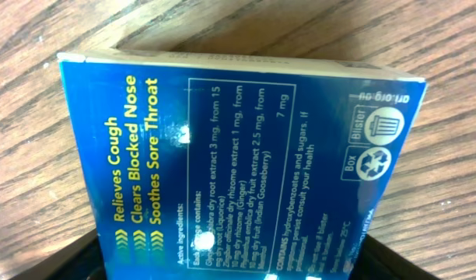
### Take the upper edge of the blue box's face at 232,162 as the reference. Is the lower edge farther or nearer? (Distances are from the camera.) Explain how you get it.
Normal (right, down, forward): x=0.03, y=0.33, z=-0.94
Result: farther

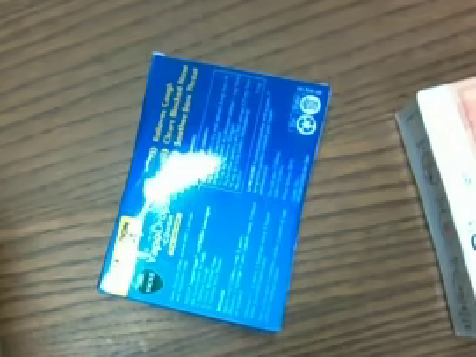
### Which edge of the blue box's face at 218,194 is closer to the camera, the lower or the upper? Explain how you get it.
Normal (right, down, forward): x=0.05, y=-0.21, z=-0.98
Result: the lower edge

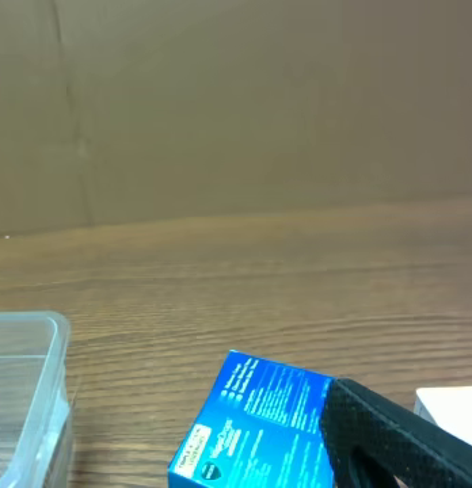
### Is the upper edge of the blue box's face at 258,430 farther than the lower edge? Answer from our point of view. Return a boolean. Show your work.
Normal (right, down, forward): x=0.00, y=-0.90, z=-0.44
Result: true

